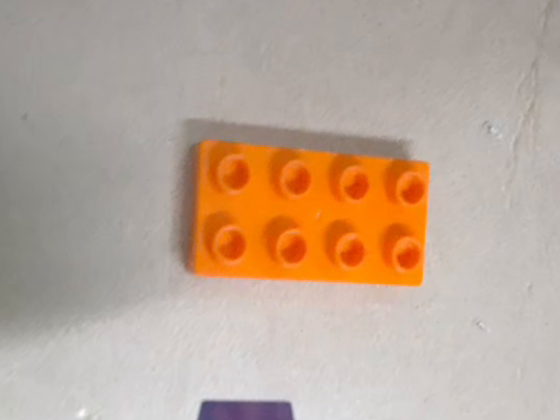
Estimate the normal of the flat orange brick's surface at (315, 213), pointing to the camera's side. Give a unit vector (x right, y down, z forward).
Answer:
(0.29, -0.10, -0.95)
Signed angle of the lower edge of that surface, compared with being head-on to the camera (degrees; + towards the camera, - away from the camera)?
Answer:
6
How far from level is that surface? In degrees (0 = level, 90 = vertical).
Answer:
5°
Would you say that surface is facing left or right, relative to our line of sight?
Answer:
right
